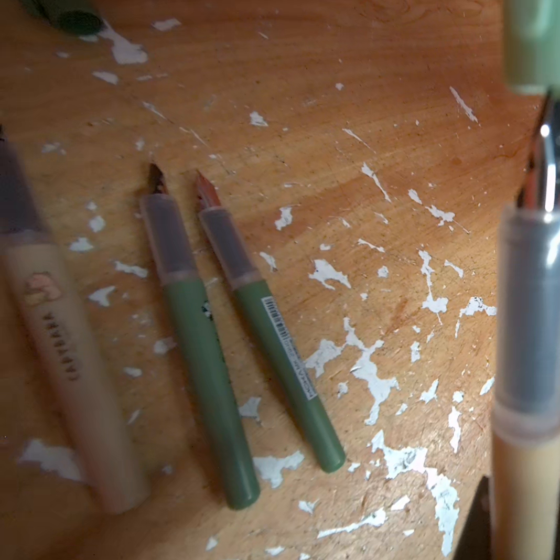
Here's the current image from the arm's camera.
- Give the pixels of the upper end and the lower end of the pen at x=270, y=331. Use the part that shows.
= x=193, y=174 and x=338, y=468
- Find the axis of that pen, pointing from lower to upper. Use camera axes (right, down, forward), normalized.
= (-0.39, -0.90, 0.18)
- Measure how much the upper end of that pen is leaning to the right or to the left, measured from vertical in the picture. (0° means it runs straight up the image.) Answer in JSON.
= {"direction": "left", "degrees": 26}
